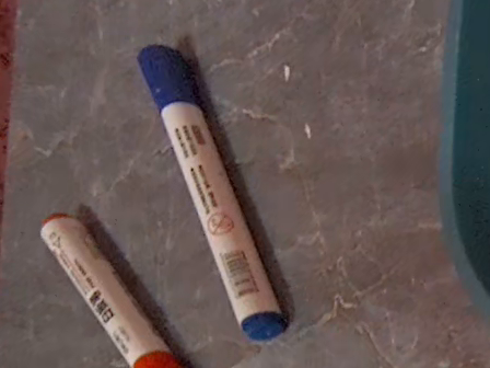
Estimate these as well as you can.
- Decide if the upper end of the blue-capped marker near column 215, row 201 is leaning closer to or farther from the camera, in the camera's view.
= farther
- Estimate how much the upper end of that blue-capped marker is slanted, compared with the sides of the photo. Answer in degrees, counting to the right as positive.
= -21
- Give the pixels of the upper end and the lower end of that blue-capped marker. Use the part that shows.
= column 156, row 45 and column 267, row 339
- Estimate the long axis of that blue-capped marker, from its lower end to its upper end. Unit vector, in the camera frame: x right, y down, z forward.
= (-0.21, -0.77, 0.61)
